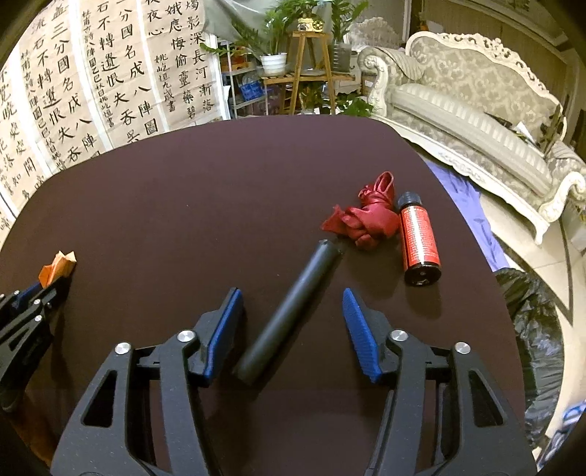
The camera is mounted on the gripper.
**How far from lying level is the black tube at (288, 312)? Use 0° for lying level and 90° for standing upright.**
1°

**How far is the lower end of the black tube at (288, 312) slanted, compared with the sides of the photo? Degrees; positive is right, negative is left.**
-34

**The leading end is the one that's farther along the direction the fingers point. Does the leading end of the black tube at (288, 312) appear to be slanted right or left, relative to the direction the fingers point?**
right

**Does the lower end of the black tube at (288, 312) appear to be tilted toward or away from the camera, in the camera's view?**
toward the camera

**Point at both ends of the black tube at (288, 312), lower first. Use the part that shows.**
(241, 380) and (332, 242)

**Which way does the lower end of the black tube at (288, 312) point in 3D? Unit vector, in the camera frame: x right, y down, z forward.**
[-0.52, 0.67, -0.54]

